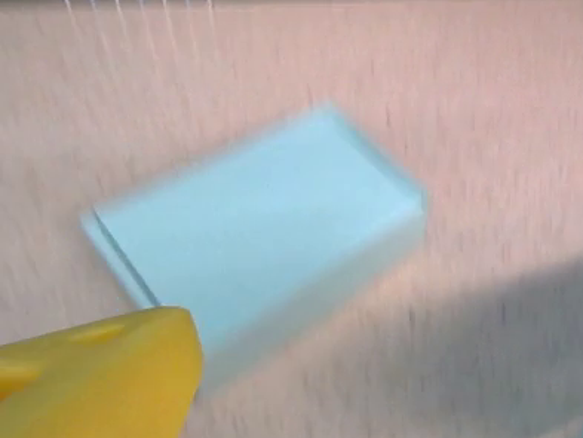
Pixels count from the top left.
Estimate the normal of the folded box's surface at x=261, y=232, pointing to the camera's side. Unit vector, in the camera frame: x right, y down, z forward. x=-0.05, y=-0.60, z=-0.80
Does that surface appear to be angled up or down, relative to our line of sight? up
